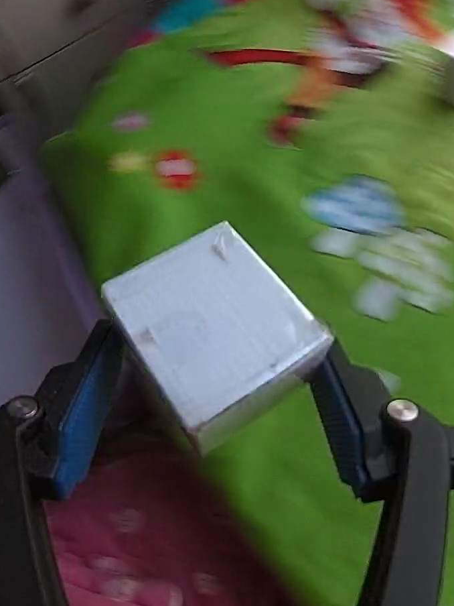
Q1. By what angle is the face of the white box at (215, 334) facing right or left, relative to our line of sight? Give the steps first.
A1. Normal (right, down, forward): x=0.00, y=-0.48, z=-0.88
Result: 1° left

